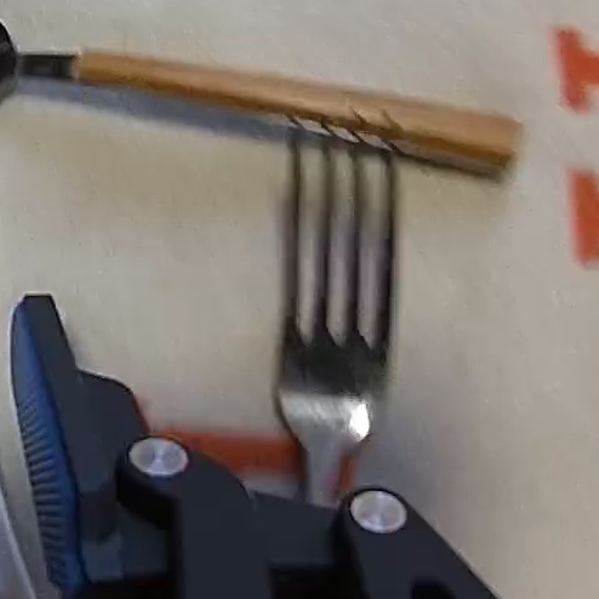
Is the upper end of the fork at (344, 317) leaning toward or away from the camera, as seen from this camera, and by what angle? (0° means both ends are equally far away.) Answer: 6° away
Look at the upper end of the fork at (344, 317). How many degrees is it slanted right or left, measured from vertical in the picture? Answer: 9° right
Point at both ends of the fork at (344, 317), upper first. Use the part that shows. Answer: (363, 130) and (306, 502)
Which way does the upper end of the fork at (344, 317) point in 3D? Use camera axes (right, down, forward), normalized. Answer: x=0.14, y=-0.98, z=0.11
